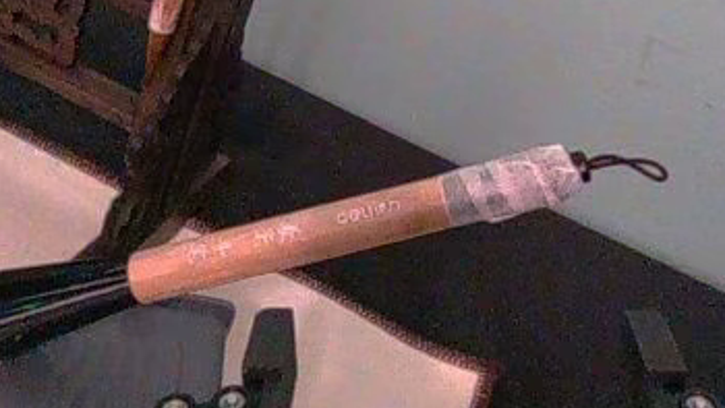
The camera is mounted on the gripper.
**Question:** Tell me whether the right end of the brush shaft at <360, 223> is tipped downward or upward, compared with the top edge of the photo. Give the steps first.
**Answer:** Ends: right <578, 168>; left <129, 280>
Result: Upward

